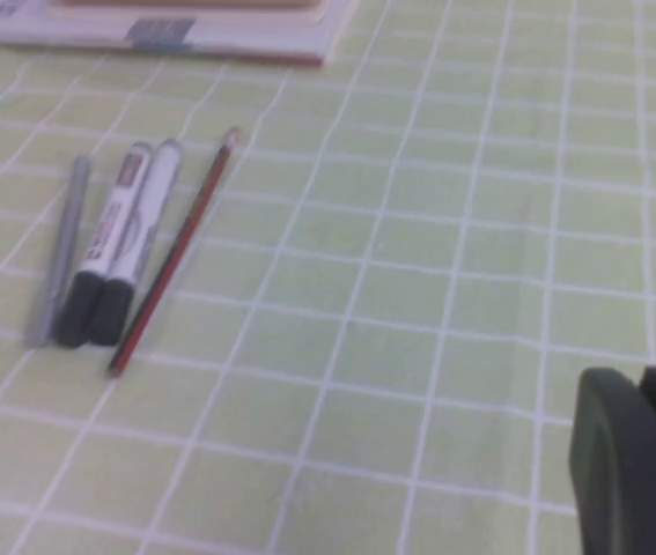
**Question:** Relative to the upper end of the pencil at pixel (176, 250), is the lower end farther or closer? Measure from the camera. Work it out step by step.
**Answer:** Ends: lower (112, 376); upper (238, 127)
Axis, upper to lower (right, down, forward): (-0.20, 0.71, -0.67)
Result: Closer

